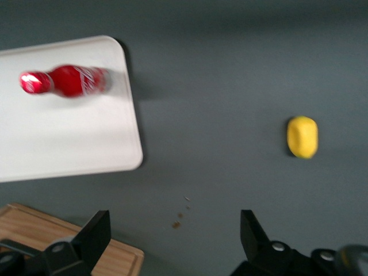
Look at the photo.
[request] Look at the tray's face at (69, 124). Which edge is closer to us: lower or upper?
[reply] Upper.
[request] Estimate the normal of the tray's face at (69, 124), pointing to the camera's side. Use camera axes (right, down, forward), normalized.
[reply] [-0.07, 0.25, -0.97]
